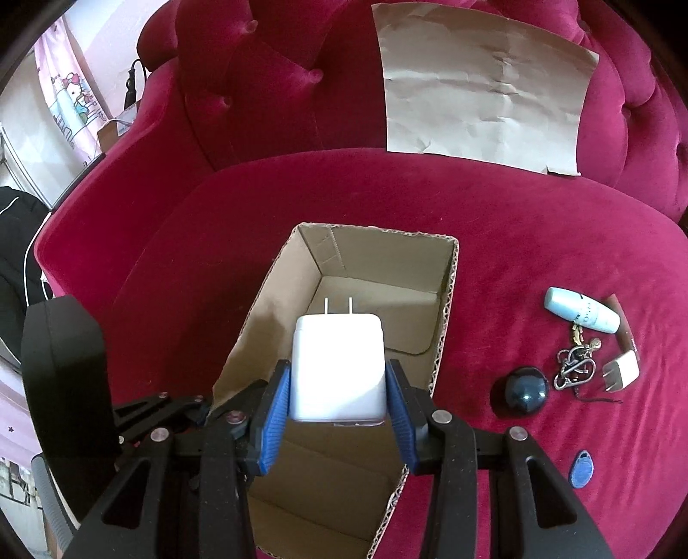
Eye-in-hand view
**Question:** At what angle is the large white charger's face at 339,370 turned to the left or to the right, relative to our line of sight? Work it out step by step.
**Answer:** Normal (right, down, forward): [-0.04, -0.50, -0.87]
Result: to the left by 3 degrees

